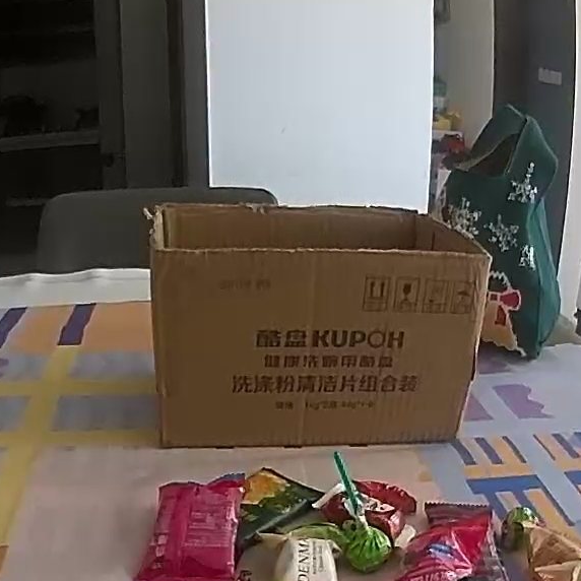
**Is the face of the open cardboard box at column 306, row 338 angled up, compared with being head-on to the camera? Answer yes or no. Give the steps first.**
Normal (right, down, forward): [0.14, 0.34, -0.93]
Result: no

